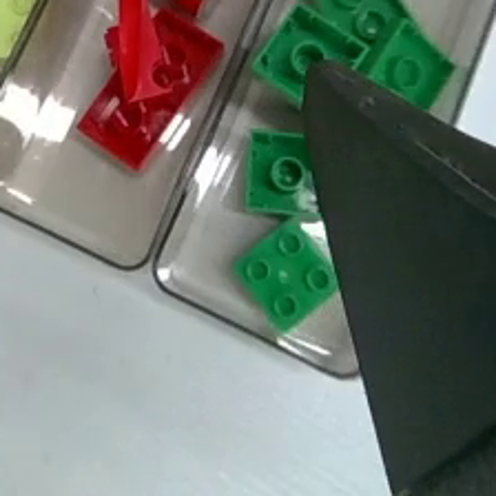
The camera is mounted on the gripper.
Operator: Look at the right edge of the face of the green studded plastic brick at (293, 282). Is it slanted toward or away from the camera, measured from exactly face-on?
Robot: away from the camera
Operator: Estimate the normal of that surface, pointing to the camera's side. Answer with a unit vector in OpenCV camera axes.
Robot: (0.11, -0.06, -0.99)
